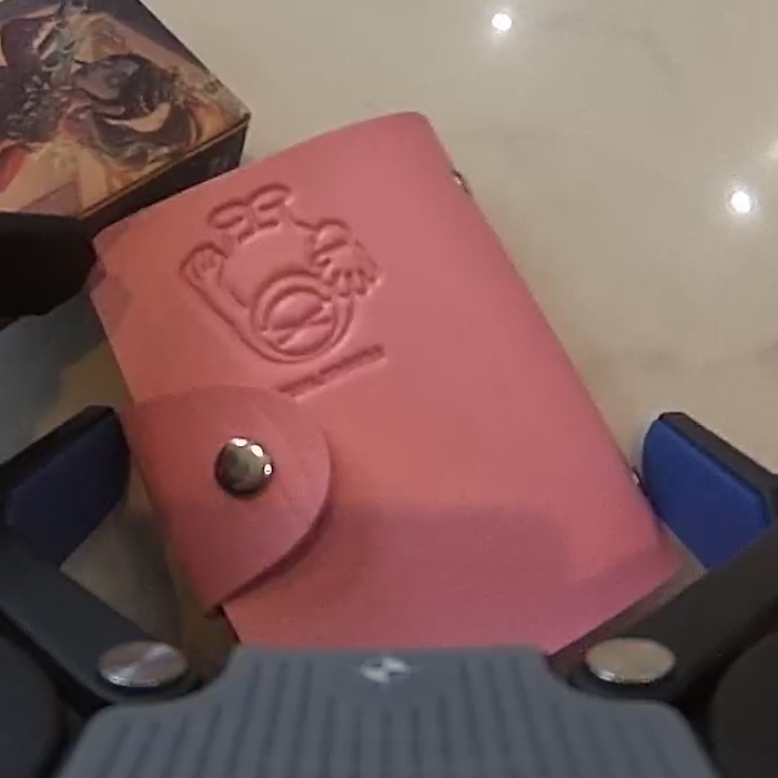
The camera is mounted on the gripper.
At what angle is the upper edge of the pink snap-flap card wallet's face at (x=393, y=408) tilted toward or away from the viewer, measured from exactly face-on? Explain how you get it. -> Normal (right, down, forward): (0.06, -0.28, -0.96)
Result: 15 deg away from the viewer
